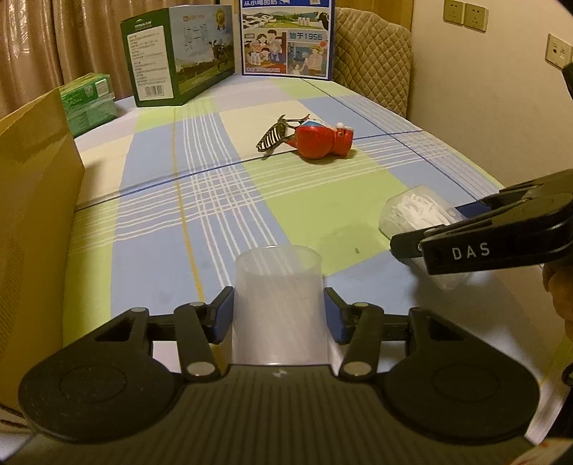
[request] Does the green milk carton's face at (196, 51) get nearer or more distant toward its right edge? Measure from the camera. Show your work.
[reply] Normal (right, down, forward): [0.97, 0.18, -0.16]
Result: more distant
